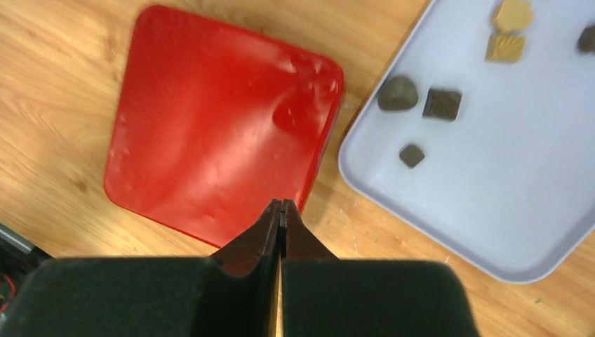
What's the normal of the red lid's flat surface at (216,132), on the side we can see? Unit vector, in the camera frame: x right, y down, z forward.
x=-0.17, y=0.17, z=-0.97
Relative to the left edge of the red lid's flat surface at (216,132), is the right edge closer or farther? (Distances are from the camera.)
closer
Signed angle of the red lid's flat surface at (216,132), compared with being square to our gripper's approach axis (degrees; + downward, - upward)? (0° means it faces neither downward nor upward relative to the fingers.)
-40
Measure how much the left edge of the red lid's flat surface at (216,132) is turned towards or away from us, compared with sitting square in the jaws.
10° away from us
